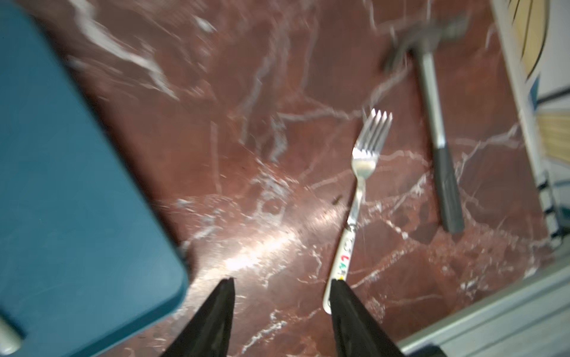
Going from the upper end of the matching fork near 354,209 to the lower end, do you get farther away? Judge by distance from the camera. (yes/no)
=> Yes.
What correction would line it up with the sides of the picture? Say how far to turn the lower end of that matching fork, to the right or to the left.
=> Turn it right by 13 degrees.
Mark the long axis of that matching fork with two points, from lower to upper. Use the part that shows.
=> 329,314 and 377,109
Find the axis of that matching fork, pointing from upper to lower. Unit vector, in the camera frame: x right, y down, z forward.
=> (-0.22, 0.97, 0.07)
